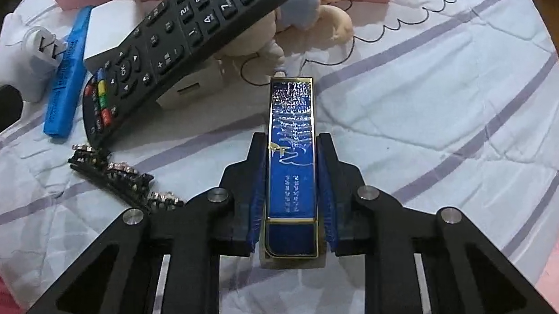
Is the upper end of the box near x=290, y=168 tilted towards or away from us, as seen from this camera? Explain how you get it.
Ends: upper x=291, y=77; lower x=289, y=257
Axis, lower to upper (right, down, forward): [0.03, -0.93, 0.36]
Result: Away.
